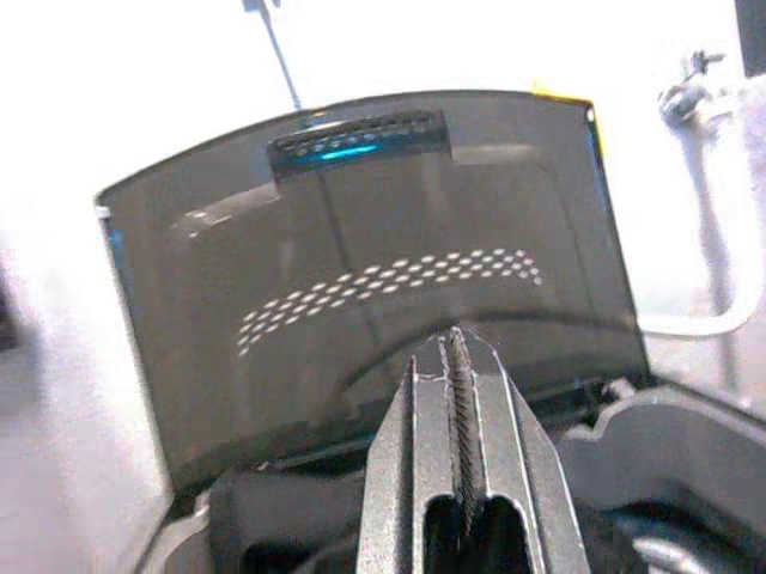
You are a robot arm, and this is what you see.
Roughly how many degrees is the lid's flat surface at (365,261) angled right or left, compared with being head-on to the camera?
Right by 2°

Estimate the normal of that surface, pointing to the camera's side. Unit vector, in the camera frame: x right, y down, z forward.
(0.08, 0.02, -1.00)

